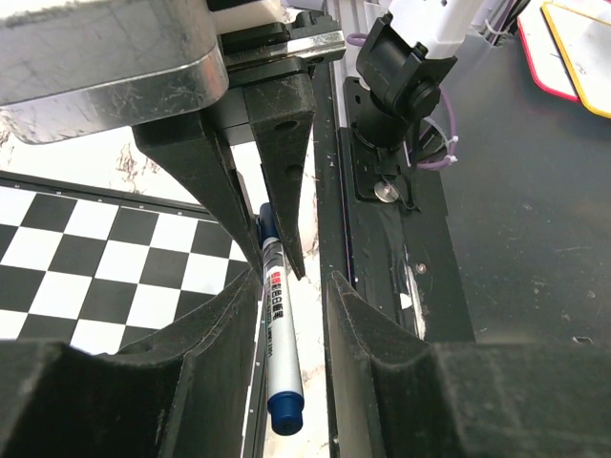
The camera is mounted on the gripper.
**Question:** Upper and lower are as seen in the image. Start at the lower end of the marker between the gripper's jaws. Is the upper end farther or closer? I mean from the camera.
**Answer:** Farther

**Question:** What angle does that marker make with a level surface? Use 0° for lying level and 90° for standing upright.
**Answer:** 36 deg

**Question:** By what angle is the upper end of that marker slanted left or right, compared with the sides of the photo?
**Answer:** Left by 6 deg

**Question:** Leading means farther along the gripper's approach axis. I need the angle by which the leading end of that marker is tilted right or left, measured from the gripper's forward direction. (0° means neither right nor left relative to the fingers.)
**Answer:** Left by 8 deg

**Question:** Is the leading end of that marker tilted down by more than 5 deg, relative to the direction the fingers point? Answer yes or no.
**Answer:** Yes

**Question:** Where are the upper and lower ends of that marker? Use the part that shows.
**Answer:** (266, 203) and (290, 435)

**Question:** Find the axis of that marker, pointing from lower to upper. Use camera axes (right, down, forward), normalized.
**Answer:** [-0.13, -0.46, 0.88]

